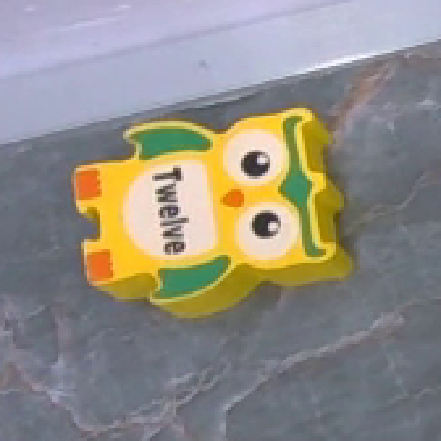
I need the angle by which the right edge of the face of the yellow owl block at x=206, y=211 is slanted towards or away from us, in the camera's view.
Towards us by 22°
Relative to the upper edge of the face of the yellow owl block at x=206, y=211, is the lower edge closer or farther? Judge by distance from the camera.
Closer
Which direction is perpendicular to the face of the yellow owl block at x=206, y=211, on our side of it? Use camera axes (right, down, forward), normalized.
(-0.35, -0.30, -0.89)
